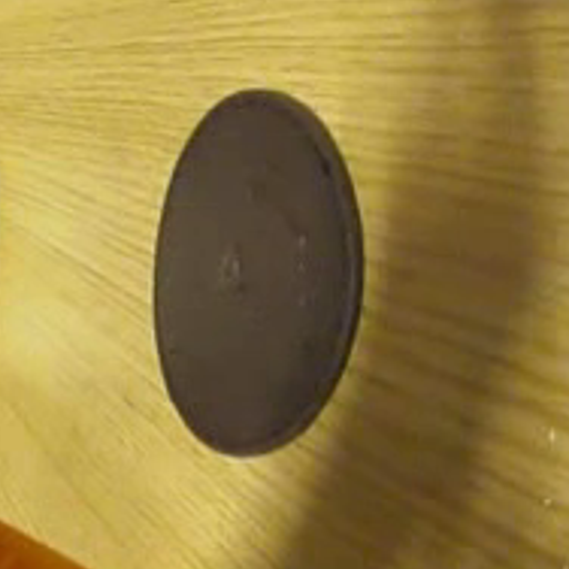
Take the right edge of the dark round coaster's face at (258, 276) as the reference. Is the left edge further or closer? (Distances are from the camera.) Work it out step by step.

Normal (right, down, forward): x=-0.79, y=0.10, z=-0.60
Result: further

